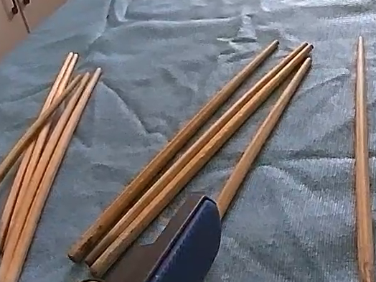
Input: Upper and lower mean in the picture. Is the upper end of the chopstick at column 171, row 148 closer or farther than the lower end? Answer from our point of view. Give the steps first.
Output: Ends: upper column 278, row 41; lower column 73, row 261
Axis, lower to upper (right, down, forward): x=0.61, y=-0.63, z=0.47
Result: Farther
